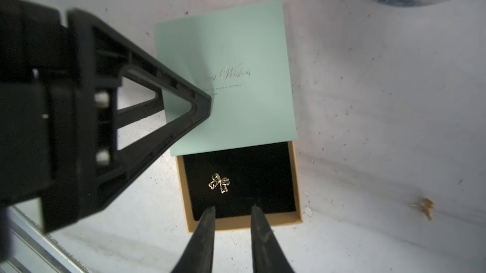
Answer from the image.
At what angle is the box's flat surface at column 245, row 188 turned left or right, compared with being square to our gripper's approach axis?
left by 3 degrees
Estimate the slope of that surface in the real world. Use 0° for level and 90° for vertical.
1 degree
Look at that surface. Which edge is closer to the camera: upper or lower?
the upper edge
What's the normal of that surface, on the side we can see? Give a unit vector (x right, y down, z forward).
(-0.01, 0.12, -0.99)
